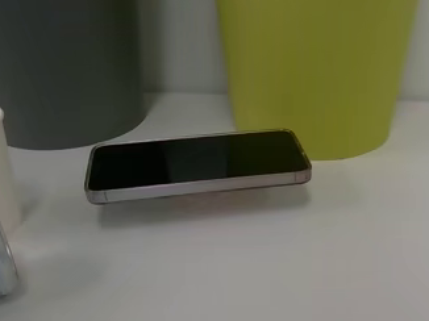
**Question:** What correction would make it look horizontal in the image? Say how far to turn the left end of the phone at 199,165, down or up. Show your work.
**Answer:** Ends: left 83,177; right 310,154
Result: turn it up by 6°

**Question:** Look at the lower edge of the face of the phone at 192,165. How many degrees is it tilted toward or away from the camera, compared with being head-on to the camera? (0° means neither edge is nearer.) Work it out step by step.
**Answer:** Normal (right, down, forward): x=-0.07, y=-0.89, z=-0.44
Result: toward the camera by 63°

